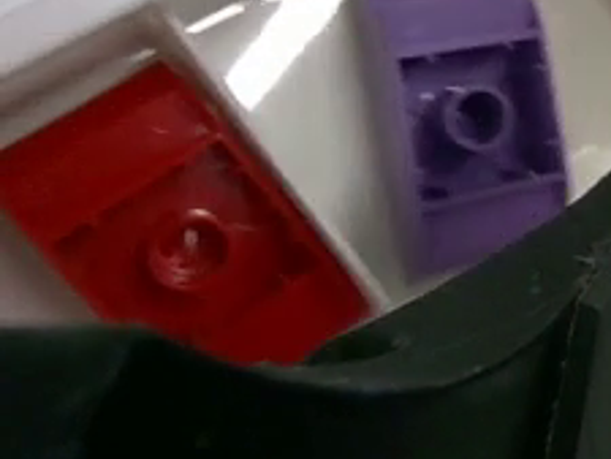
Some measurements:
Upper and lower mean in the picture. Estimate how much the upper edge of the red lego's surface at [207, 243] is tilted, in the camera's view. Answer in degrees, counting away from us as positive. -7
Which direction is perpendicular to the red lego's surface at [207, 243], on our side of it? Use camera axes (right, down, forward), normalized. (0.08, 0.11, -0.99)
